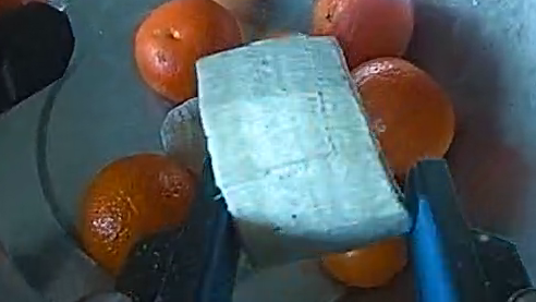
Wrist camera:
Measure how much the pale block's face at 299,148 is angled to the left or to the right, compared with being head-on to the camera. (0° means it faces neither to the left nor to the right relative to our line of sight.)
To the left by 1 degree.
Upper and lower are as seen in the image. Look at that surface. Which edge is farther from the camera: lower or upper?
The upper edge.
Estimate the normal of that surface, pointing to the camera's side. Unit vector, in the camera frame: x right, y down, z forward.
(-0.05, -0.64, -0.76)
